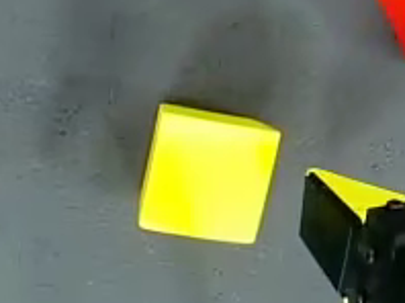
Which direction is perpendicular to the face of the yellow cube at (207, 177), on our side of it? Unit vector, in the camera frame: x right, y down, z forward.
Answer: [0.10, 0.21, -0.97]
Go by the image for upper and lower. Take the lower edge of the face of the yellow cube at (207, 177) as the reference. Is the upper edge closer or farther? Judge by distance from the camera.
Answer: closer
